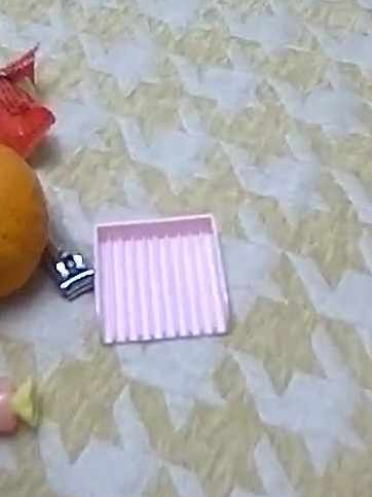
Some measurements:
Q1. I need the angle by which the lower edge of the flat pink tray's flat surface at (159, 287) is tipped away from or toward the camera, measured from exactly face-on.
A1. 33° toward

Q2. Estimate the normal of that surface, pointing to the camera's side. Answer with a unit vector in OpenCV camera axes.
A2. [-0.01, -0.59, -0.81]

